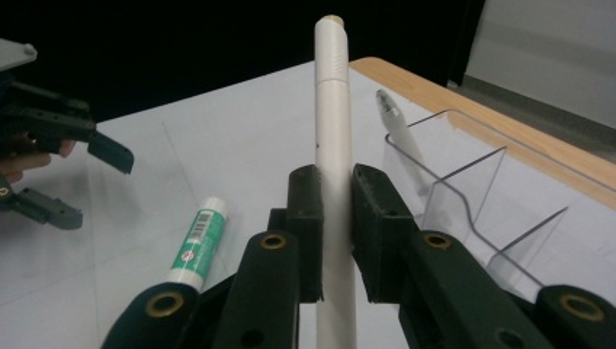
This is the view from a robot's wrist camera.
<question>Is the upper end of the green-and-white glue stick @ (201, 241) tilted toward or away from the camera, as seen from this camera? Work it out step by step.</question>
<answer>Ends: upper (219, 199); lower (182, 287)
Axis, lower to upper (right, down, forward): [0.09, -0.65, 0.76]
Result: away from the camera</answer>
